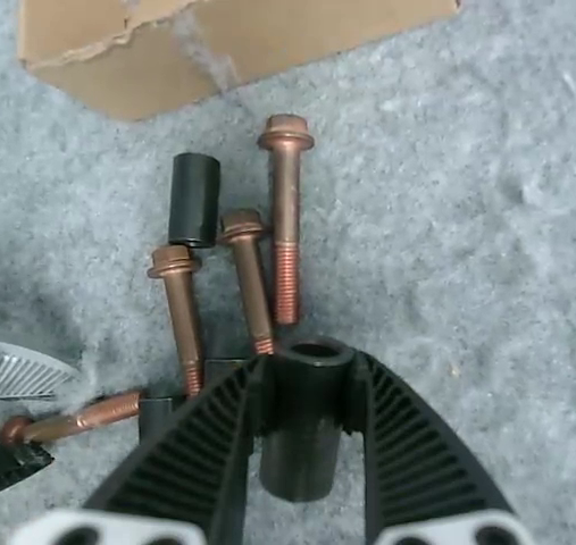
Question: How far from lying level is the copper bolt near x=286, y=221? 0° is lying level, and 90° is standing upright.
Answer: 6°

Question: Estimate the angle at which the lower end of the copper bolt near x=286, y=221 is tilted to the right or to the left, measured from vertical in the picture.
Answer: 0°

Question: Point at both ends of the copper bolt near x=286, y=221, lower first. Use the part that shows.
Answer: x=286, y=324 and x=286, y=115

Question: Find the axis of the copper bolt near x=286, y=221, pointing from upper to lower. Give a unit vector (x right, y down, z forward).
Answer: [0.00, 1.00, -0.04]

